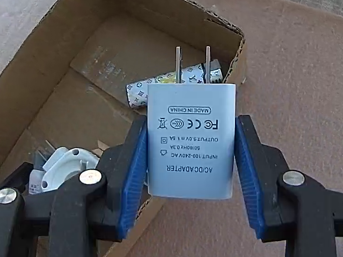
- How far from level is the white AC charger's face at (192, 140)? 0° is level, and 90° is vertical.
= 16 deg.
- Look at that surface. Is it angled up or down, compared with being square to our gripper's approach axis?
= Up.
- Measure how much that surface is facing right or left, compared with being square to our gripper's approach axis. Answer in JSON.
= {"direction": "left", "degrees": 7}
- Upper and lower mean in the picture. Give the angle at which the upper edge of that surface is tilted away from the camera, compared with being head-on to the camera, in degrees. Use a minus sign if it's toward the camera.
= -6
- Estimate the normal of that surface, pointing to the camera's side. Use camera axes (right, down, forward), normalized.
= (-0.18, 0.06, -0.98)
